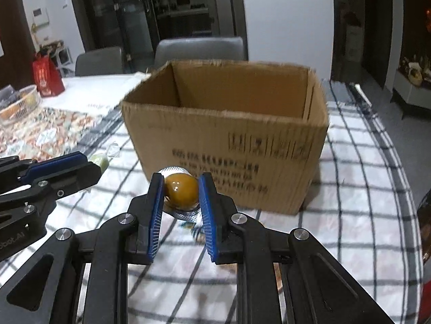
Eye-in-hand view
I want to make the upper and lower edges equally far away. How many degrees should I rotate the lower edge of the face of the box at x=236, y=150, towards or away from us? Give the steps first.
Normal (right, down, forward): x=-0.31, y=0.70, z=-0.64
Result: Turn it 43° towards us
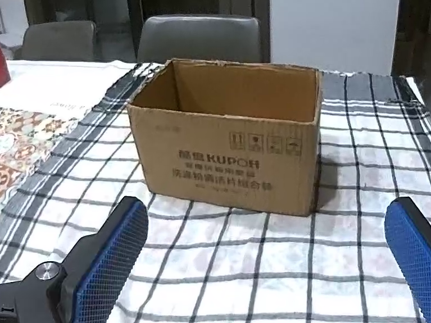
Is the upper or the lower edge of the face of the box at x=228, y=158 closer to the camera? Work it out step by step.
Normal (right, down, forward): x=-0.31, y=0.64, z=-0.71
Result: The upper edge
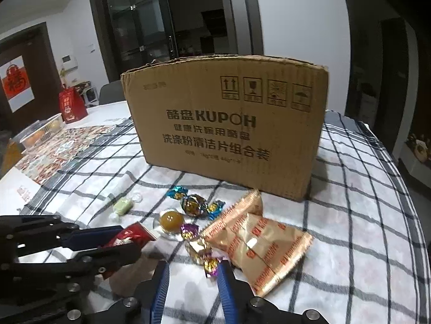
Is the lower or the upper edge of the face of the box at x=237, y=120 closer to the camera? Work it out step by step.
Normal (right, down, forward): x=-0.41, y=0.54, z=-0.73
Result: The upper edge
